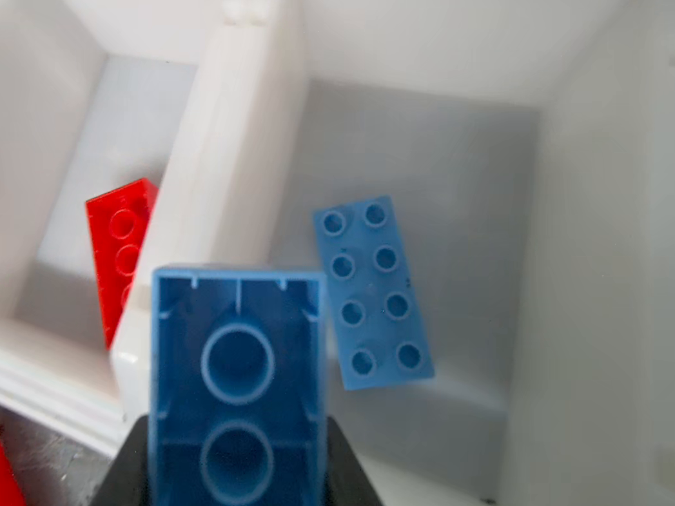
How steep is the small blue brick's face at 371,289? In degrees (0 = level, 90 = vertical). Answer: 2°
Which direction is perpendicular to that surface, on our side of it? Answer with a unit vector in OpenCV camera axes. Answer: x=-0.01, y=-0.18, z=-0.98
